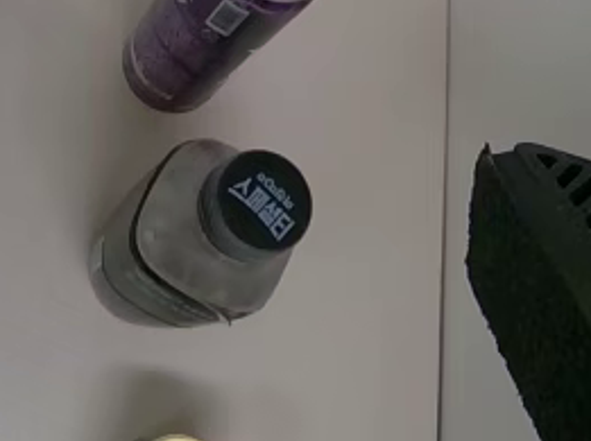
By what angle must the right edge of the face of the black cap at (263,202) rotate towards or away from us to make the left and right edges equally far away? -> Turn it 21° towards us
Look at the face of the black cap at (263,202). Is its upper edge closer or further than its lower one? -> Further
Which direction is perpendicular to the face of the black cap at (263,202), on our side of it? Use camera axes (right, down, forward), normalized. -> (0.39, -0.20, -0.90)
